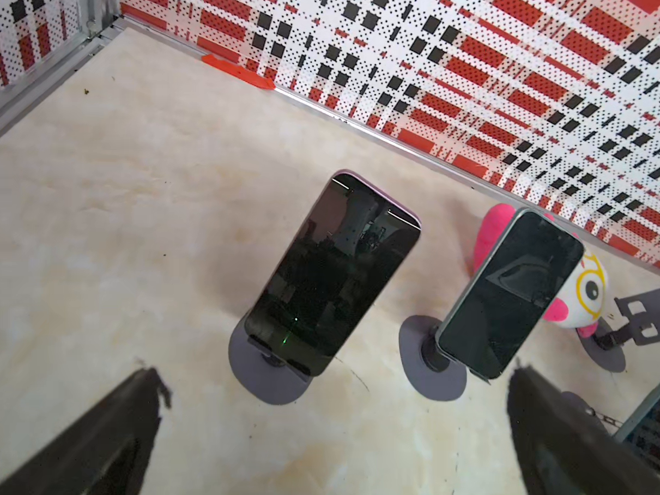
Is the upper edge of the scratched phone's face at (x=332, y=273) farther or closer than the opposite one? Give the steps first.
Normal (right, down, forward): (-0.13, 0.42, -0.90)
Result: Closer.

